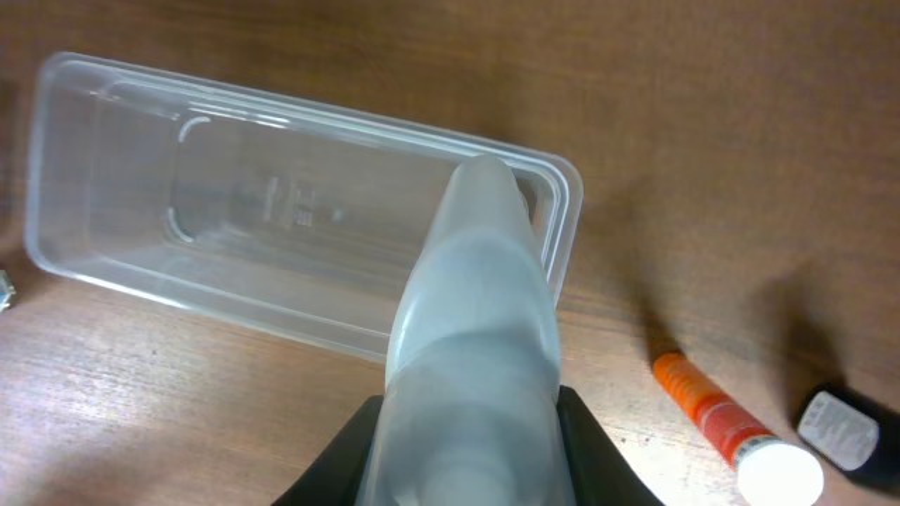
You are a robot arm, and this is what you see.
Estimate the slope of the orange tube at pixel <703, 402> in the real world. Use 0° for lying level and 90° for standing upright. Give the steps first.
Ends: upper <660, 356>; lower <753, 453>
Axis, lower to upper (right, down, forward): [0.14, -0.10, 0.98]
Up: [-0.11, 0.12, -0.99]
Result: 88 degrees
